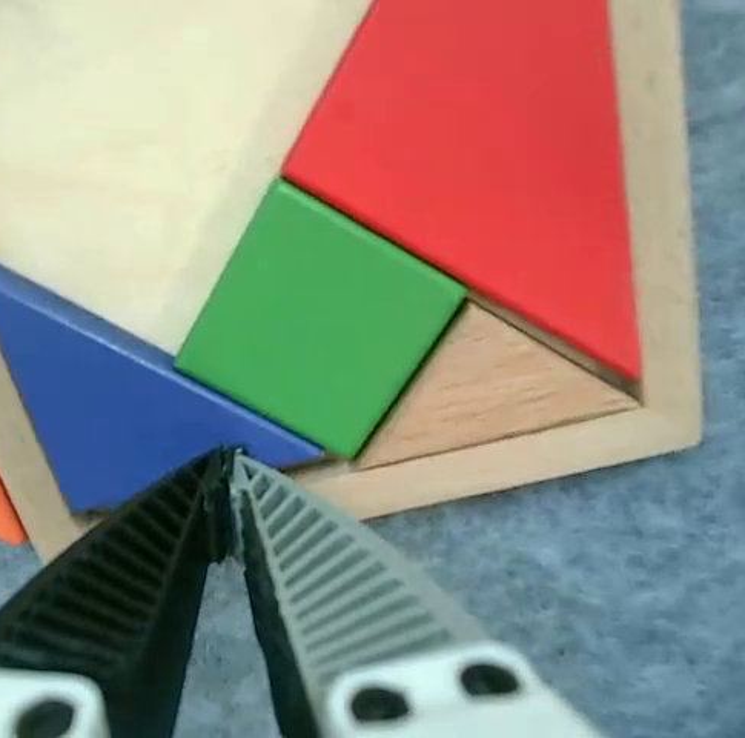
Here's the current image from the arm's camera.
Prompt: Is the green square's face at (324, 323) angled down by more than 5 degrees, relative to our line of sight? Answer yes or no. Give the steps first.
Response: Normal (right, down, forward): [0.10, 0.33, -0.94]
Result: Yes

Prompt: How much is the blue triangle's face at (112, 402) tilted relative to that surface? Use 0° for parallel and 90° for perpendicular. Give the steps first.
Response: Normal (right, down, forward): [0.10, 0.33, -0.94]
Other normal: [0.10, 0.33, -0.94]
Result: 0 degrees

